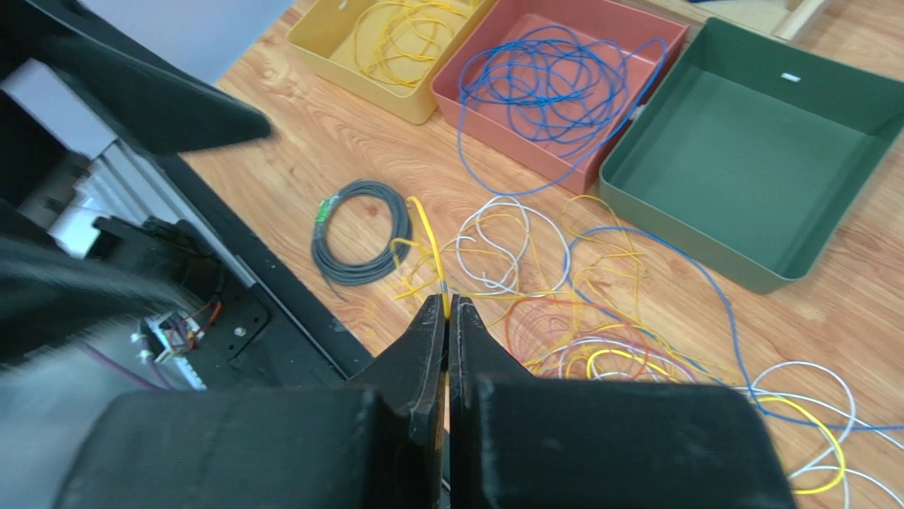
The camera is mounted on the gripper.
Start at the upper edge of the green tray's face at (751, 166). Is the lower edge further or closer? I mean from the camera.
Closer
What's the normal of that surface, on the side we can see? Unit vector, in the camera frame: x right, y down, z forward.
x=-0.23, y=-0.31, z=-0.92
